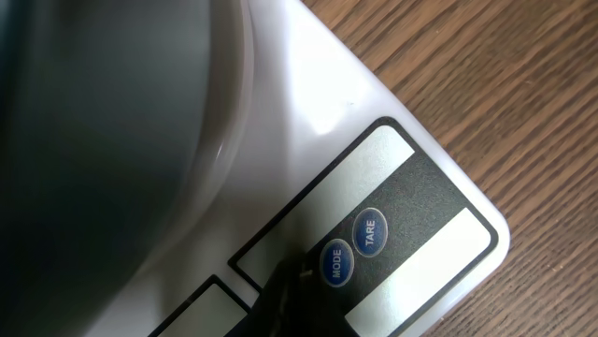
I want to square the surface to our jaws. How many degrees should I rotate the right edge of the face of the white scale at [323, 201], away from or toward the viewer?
turn it 1° away from the viewer

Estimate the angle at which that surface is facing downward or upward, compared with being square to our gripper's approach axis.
22° up

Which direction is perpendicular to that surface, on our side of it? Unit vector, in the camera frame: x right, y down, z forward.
[-0.02, 0.06, -1.00]

